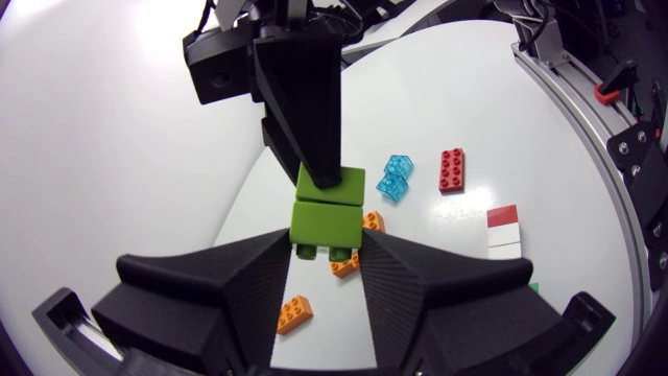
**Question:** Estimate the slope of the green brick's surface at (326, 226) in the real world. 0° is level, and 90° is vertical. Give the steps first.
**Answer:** Normal (right, down, forward): [0.07, -0.27, -0.96]
Up: [-0.61, -0.58, -0.55]
Result: 50 degrees

